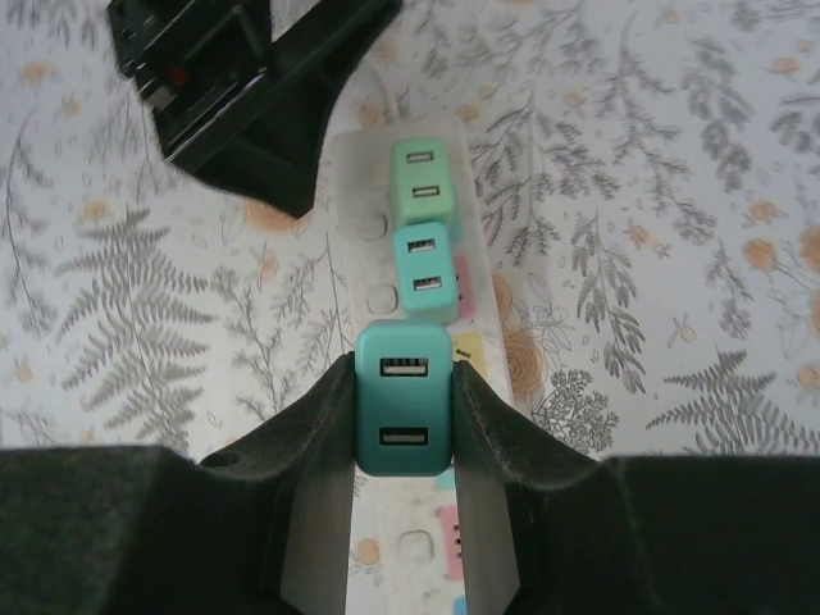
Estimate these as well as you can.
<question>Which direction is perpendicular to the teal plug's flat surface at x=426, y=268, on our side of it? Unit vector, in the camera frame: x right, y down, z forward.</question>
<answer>[-0.04, -0.22, -0.97]</answer>
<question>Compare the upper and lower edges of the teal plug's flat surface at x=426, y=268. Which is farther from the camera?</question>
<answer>Upper</answer>
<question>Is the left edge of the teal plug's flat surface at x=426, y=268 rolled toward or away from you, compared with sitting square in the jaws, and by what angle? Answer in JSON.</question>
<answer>{"direction": "away", "degrees": 2}</answer>
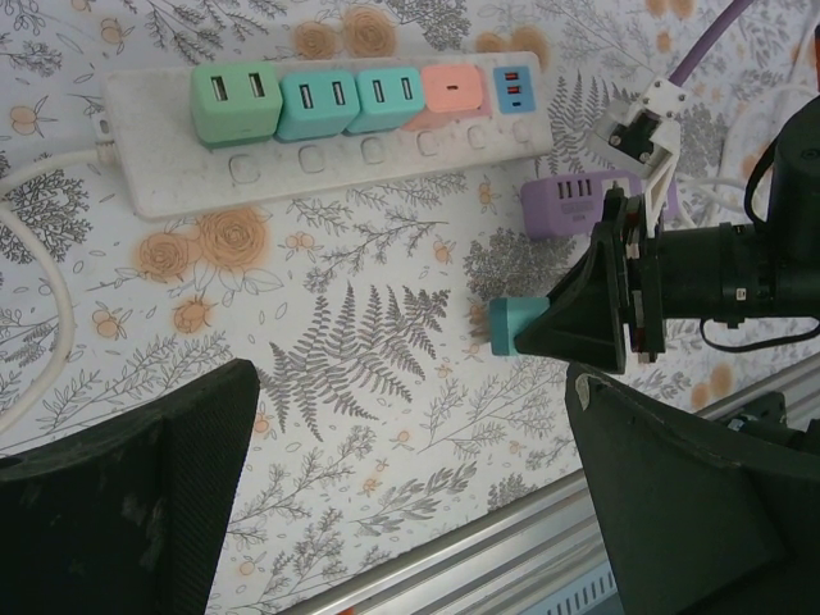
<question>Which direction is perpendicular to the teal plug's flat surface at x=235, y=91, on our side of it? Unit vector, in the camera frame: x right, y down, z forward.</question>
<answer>[0.40, -0.06, -0.91]</answer>
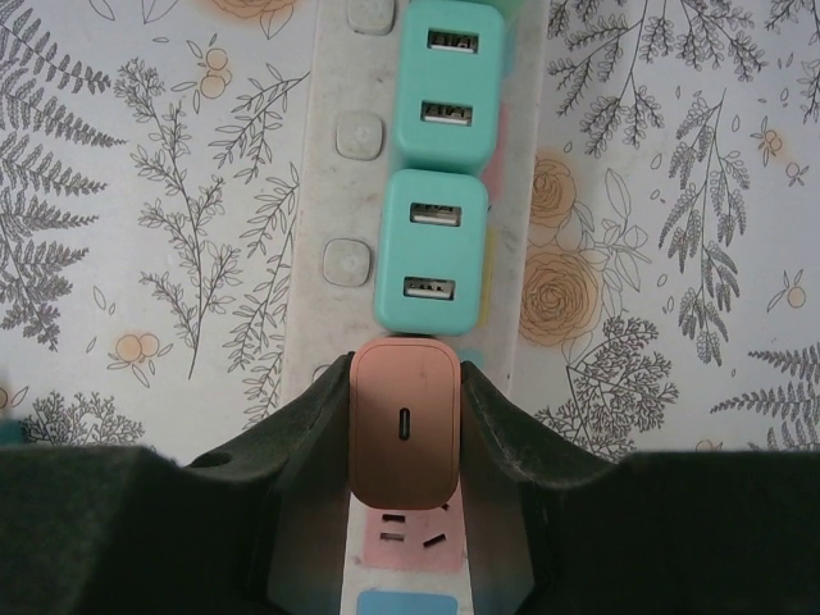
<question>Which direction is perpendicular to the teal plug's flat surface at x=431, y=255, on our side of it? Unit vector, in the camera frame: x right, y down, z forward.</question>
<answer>[0.05, 0.02, -1.00]</answer>
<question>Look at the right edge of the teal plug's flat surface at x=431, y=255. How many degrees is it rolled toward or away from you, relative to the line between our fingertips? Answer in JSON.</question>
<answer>{"direction": "away", "degrees": 4}</answer>
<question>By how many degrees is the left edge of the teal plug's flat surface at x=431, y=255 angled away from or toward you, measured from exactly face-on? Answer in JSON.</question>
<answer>{"direction": "toward", "degrees": 5}</answer>
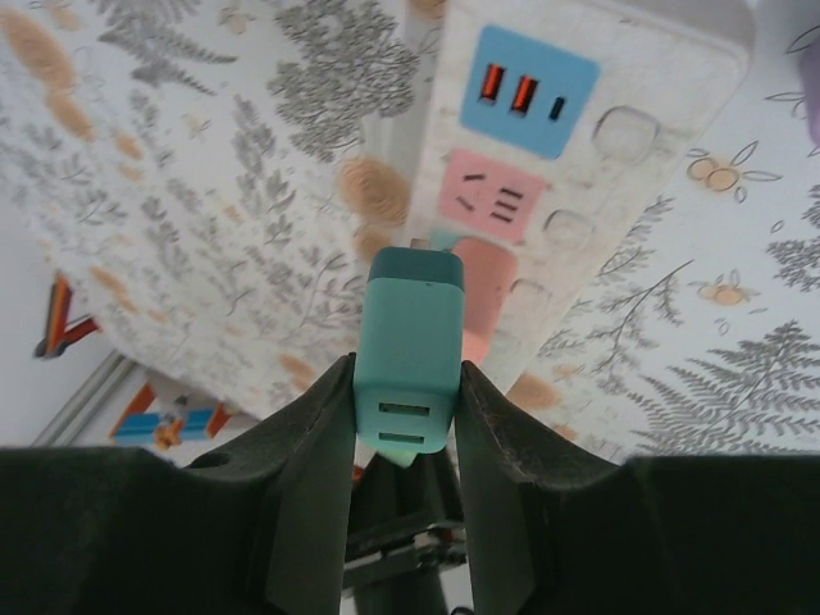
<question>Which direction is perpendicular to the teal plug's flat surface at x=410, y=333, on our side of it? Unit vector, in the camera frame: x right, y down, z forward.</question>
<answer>[0.09, -0.44, -0.89]</answer>
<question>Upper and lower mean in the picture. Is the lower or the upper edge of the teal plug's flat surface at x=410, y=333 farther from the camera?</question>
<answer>Upper</answer>
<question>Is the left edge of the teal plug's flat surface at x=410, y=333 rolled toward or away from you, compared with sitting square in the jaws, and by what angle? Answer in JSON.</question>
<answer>{"direction": "toward", "degrees": 5}</answer>
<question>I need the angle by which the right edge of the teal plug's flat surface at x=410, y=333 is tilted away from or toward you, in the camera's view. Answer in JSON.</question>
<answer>{"direction": "away", "degrees": 6}</answer>
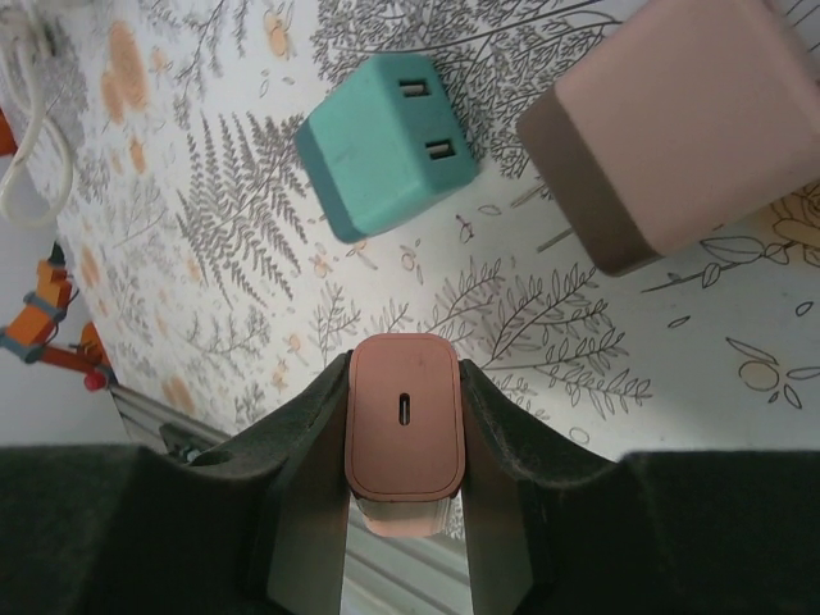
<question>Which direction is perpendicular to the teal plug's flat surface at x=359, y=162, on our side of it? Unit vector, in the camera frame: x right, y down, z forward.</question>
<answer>[-0.64, 0.33, -0.69]</answer>
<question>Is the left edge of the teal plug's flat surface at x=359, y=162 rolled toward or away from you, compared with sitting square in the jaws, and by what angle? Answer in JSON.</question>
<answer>{"direction": "away", "degrees": 39}</answer>
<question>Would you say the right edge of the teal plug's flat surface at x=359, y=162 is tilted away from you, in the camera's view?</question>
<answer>No</answer>
